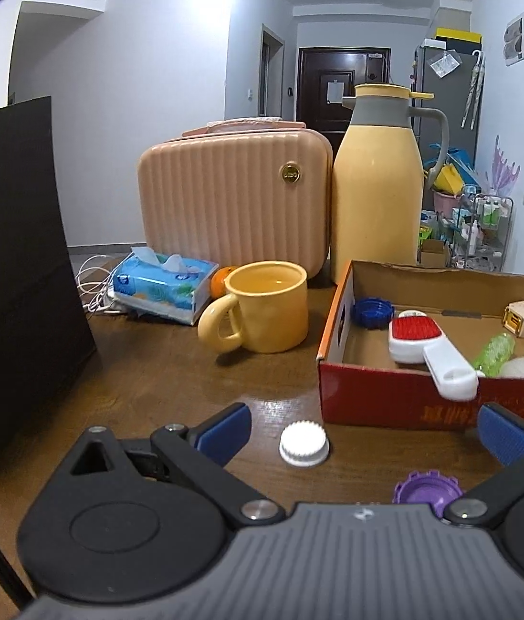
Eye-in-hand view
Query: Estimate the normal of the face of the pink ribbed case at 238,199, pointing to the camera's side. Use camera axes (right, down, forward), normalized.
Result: x=-0.24, y=0.48, z=-0.85
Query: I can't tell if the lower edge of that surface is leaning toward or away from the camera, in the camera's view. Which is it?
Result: Away
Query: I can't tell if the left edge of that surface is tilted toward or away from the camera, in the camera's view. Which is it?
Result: Away
